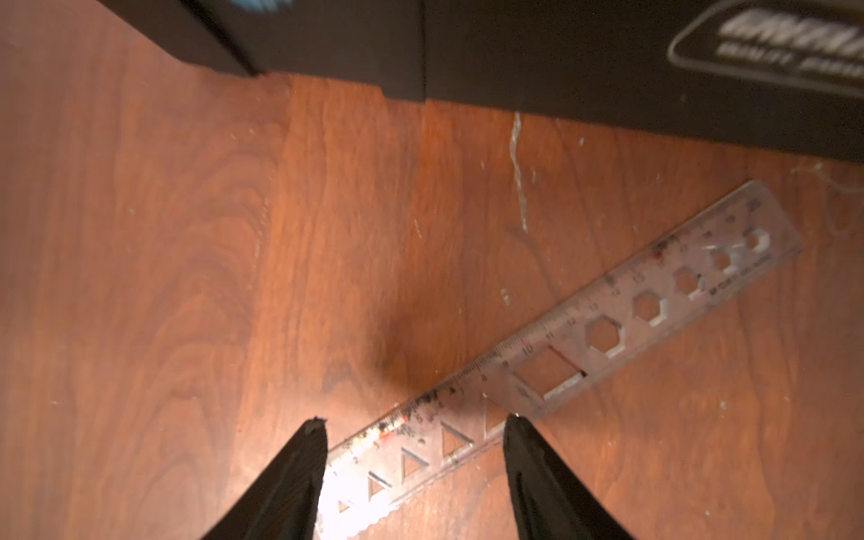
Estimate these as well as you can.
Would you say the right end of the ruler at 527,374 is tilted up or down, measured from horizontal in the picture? up
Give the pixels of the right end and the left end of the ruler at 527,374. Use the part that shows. 793,207 and 310,511
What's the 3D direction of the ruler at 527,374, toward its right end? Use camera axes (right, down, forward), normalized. (0.86, -0.51, 0.01)
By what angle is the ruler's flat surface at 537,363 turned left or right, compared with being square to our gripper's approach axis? left by 2°
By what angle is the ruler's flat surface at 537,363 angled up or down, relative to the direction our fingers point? up by 28°
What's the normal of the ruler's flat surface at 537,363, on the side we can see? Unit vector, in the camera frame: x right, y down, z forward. (0.00, -0.01, -1.00)
